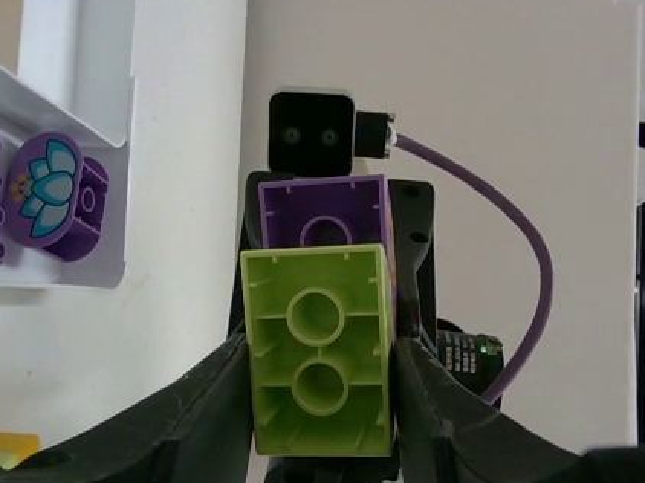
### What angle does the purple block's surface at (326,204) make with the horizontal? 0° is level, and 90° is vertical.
86°

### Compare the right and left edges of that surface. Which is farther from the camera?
the left edge

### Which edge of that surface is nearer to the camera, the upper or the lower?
the upper edge

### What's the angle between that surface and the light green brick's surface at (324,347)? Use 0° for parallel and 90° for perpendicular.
14°

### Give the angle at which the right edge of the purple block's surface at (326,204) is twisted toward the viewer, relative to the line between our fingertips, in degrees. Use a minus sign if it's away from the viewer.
8

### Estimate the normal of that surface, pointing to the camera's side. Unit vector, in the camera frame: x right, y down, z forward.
(-0.19, 0.26, -0.95)

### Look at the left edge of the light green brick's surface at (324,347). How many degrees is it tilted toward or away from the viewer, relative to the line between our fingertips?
away from the viewer by 5°

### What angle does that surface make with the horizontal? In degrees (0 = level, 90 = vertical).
88°

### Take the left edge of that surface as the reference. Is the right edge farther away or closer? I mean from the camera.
closer

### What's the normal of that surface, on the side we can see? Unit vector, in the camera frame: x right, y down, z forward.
(-0.14, 0.02, -0.99)

